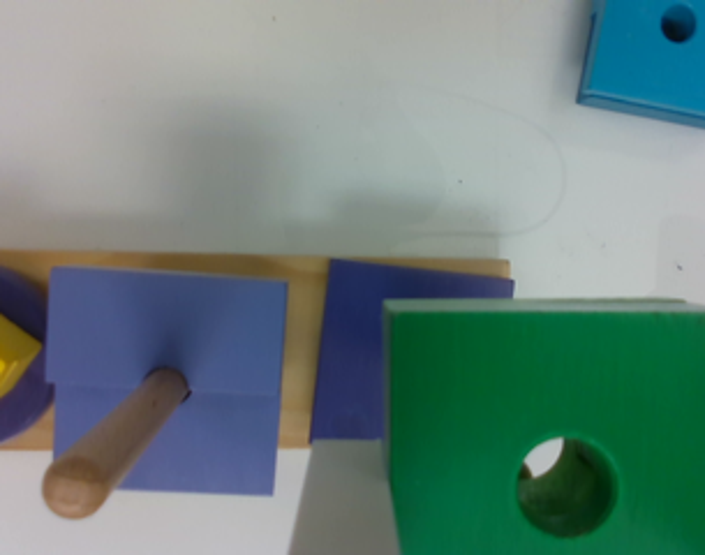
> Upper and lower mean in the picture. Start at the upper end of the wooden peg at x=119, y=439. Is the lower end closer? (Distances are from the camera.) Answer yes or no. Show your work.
Ends: lower x=53, y=511; upper x=179, y=373
Axis, upper to lower (right, down, forward): [0.03, 0.10, -0.99]
Result: Yes.
